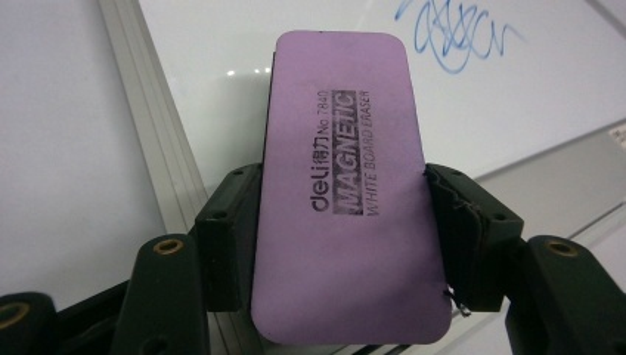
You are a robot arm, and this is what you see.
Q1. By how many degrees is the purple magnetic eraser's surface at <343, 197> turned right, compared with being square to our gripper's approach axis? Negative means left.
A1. 3

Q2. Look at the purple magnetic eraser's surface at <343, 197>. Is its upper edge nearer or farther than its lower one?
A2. farther

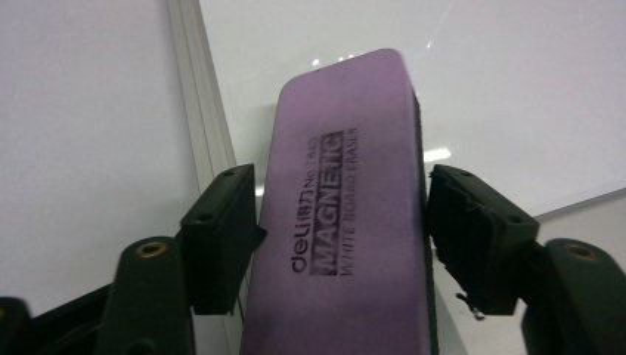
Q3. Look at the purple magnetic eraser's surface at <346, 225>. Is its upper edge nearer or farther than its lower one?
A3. farther

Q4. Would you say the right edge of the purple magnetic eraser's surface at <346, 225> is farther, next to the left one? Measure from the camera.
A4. no

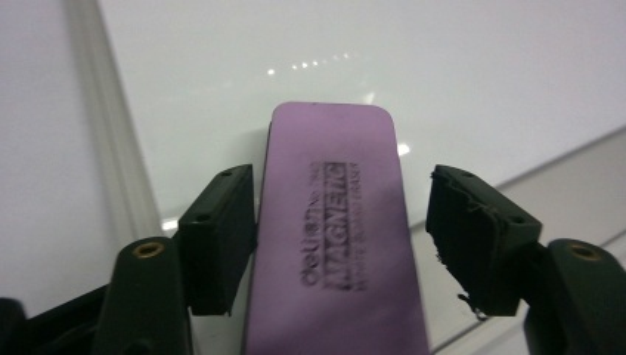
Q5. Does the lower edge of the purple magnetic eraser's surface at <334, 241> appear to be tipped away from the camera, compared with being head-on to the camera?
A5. no

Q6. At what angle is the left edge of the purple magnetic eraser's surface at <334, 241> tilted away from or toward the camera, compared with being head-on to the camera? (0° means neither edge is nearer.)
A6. toward the camera by 6 degrees

